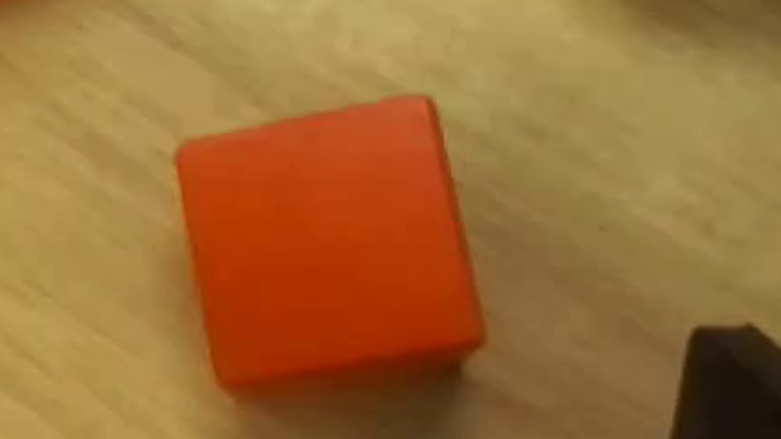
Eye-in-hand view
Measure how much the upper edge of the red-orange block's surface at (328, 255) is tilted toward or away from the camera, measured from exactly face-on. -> away by 7°
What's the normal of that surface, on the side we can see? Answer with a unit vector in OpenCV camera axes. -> x=0.03, y=-0.15, z=-0.99
